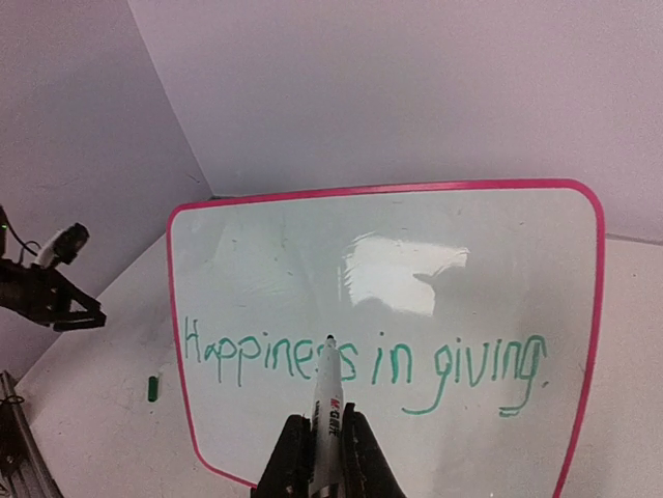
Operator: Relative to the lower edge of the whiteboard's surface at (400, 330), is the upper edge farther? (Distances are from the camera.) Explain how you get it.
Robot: Normal (right, down, forward): [-0.42, 0.07, -0.90]
Result: no
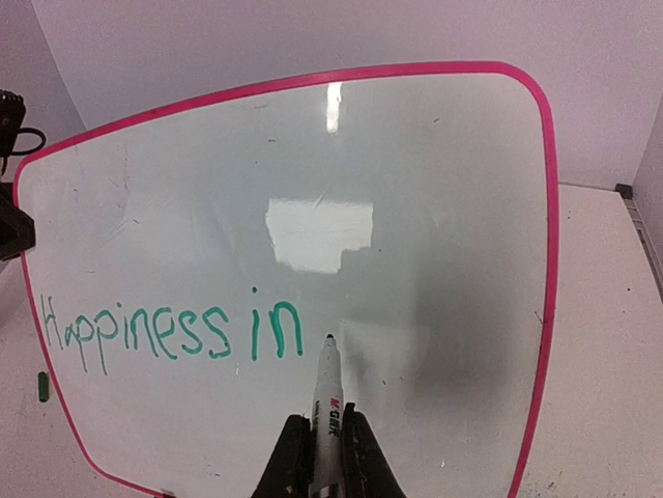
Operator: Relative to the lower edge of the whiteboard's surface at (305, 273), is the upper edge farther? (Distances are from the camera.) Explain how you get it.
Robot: Normal (right, down, forward): [-0.17, 0.16, -0.97]
Result: no
